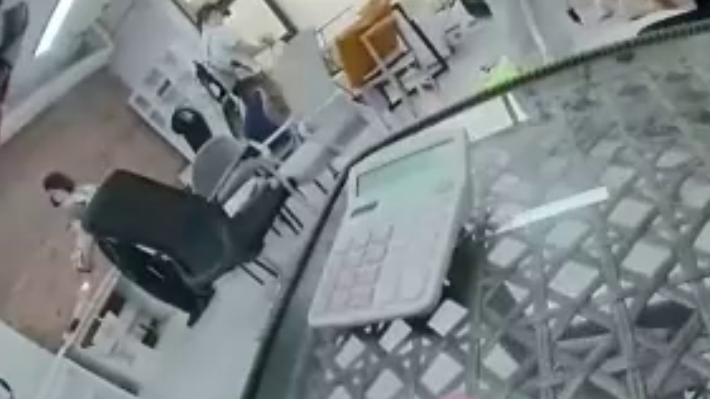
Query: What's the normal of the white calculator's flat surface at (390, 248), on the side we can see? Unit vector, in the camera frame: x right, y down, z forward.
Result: (-0.69, -0.59, -0.42)
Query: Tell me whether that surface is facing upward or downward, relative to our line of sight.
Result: Upward.
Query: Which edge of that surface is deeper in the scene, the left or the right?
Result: The left edge.
